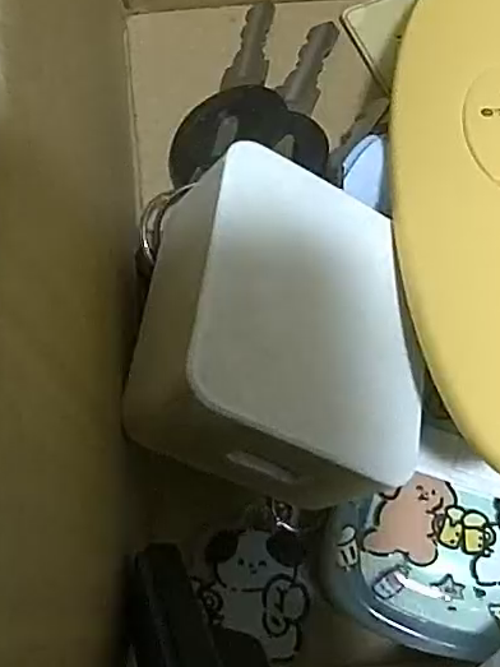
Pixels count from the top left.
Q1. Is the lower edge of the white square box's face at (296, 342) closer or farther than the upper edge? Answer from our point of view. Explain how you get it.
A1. Normal (right, down, forward): (0.51, -0.28, -0.81)
Result: Closer

